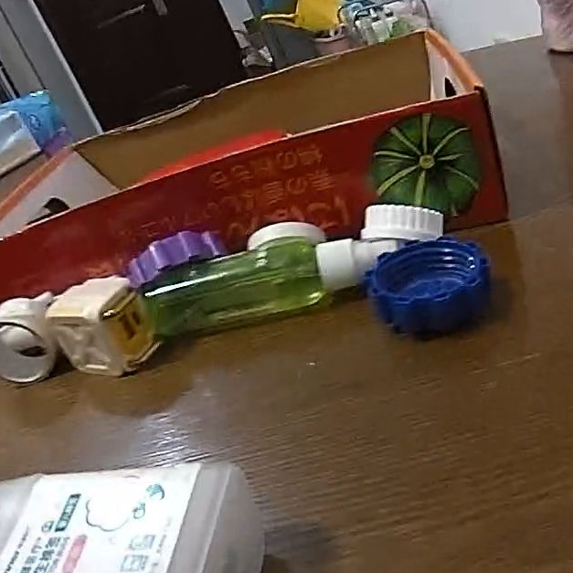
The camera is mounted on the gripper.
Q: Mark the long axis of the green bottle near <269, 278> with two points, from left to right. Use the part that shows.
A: <147, 314> and <391, 245>
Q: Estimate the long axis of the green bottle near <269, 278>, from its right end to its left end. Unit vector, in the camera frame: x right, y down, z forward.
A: [-0.95, 0.27, 0.18]
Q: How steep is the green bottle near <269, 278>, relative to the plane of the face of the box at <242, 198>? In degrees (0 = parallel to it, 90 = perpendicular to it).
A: 4°
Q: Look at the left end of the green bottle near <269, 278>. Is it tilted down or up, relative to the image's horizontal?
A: down
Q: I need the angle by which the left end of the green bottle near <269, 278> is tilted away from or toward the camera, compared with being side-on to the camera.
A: 12° away from the camera
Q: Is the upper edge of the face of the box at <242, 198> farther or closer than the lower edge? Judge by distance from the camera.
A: closer
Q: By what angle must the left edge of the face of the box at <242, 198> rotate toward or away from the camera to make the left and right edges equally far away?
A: turn it 9° toward the camera
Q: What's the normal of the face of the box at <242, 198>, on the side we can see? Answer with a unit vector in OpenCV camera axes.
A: [-0.09, 0.52, -0.85]
